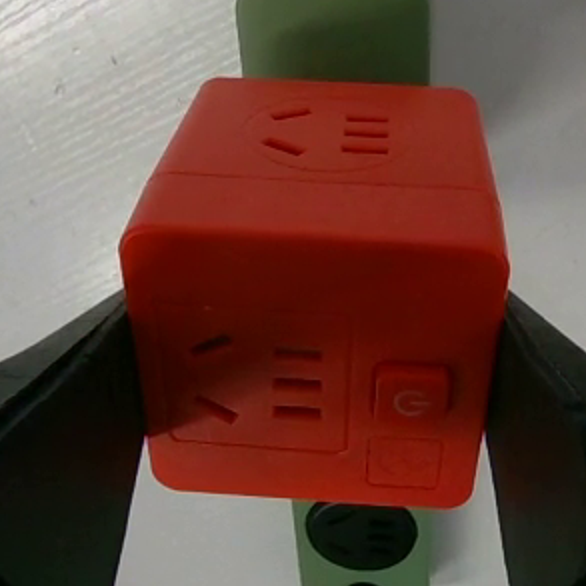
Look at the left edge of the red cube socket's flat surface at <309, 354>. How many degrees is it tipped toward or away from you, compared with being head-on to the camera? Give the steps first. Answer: Normal (right, down, forward): x=-0.13, y=0.51, z=-0.85
Result: 8 deg away from me
